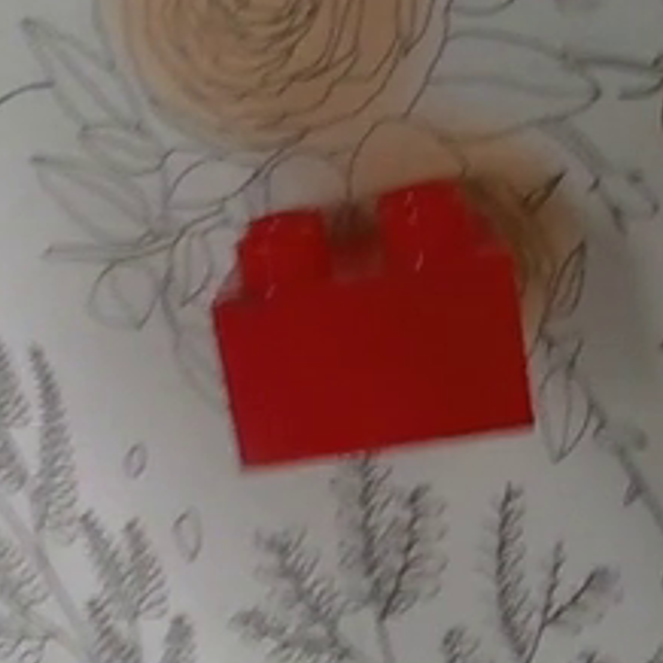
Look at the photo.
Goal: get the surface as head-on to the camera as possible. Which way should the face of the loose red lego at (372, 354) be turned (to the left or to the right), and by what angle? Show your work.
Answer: Normal (right, down, forward): x=-0.05, y=0.20, z=-0.98
Result: Turn it 1° right
